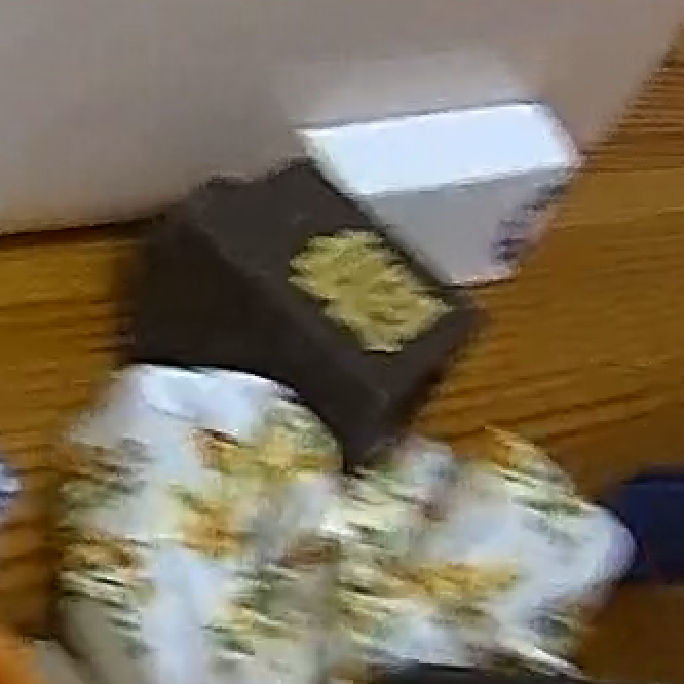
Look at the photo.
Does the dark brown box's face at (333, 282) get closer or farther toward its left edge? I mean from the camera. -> Closer
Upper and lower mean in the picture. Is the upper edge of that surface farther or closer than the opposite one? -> Farther
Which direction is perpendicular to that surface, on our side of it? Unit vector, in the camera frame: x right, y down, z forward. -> [0.35, -0.70, -0.62]
